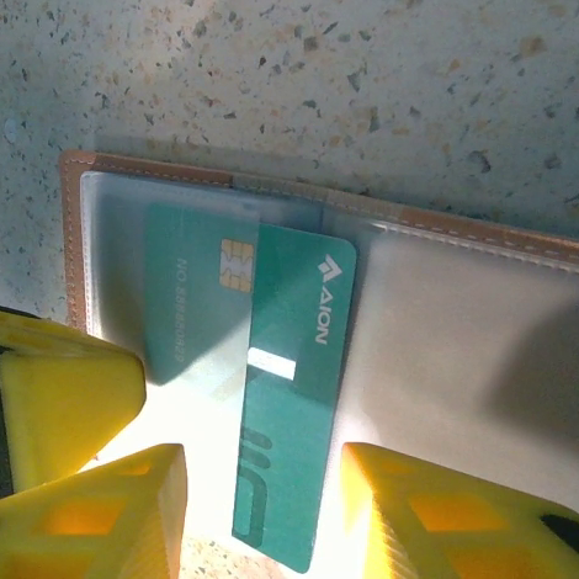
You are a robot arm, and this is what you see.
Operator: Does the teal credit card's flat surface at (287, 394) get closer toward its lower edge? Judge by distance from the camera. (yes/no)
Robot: No
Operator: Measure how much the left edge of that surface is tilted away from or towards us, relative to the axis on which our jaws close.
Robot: Away by 32 degrees
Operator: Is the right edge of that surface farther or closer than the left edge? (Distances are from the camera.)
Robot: Closer
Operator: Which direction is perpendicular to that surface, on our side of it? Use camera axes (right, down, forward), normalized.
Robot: x=-0.47, y=0.23, z=-0.85
